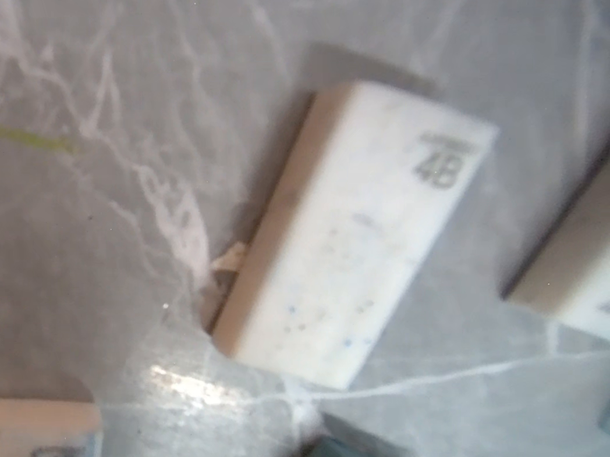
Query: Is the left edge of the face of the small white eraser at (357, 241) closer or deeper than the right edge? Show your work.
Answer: Normal (right, down, forward): (0.52, 0.18, -0.83)
Result: Closer
